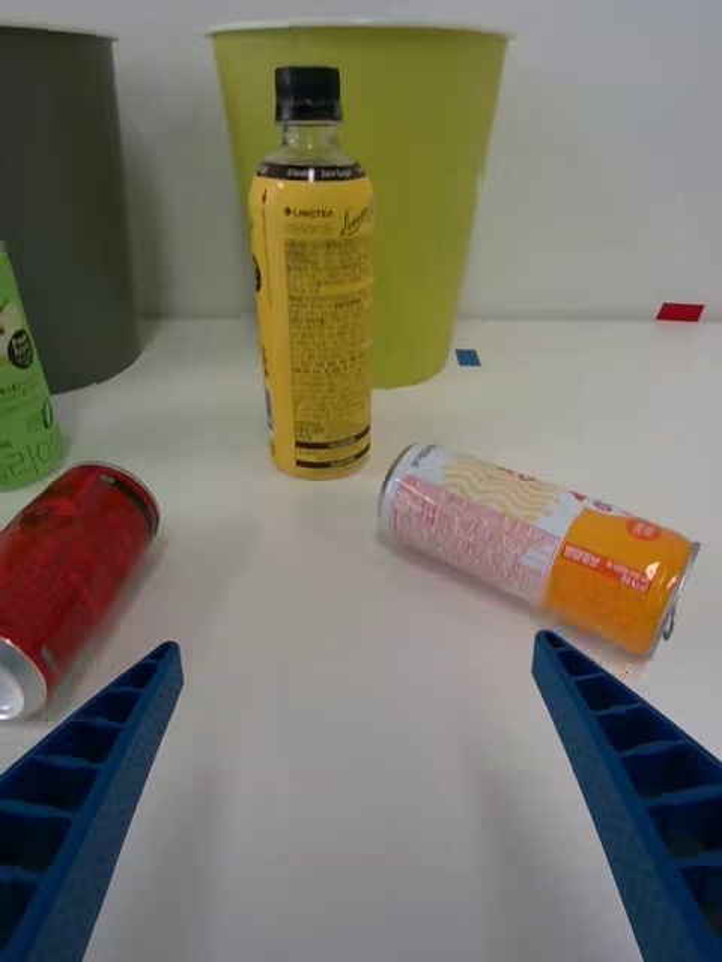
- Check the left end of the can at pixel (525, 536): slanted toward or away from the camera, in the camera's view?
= away
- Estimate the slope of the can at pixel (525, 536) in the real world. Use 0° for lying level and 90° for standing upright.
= 2°
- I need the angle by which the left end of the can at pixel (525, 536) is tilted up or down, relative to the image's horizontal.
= 25° up
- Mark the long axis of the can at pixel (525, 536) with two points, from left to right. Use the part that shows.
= (387, 473) and (682, 609)
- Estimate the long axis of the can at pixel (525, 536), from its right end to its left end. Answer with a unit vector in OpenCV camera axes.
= x=-0.78, y=-0.38, z=0.49
